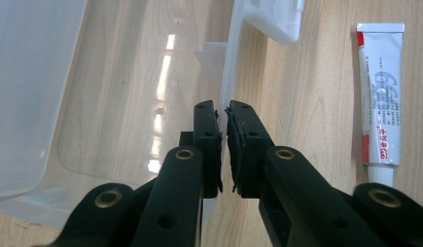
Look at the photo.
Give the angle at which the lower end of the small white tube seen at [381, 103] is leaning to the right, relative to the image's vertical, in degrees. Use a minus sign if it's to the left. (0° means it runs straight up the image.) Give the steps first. Ends: lower [382, 185]; upper [379, 18]
Result: 1
